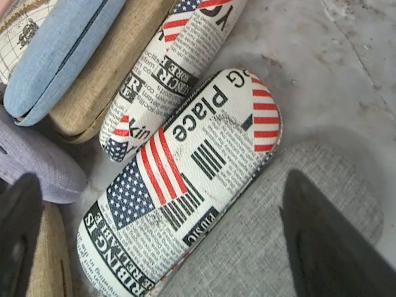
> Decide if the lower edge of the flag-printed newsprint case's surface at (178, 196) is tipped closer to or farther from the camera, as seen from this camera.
farther
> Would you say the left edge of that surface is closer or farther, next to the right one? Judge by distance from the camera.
farther
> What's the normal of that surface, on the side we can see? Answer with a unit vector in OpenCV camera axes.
(-0.08, 0.18, -0.98)
